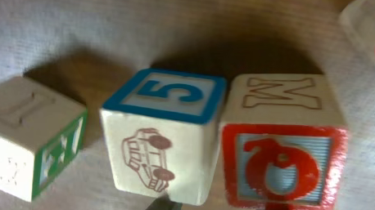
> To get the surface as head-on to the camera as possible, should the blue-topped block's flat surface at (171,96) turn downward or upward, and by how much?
turn it down by 57°
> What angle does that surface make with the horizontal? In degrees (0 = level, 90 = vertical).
85°
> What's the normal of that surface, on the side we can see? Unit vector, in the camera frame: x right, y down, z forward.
x=-0.05, y=-0.82, z=-0.57
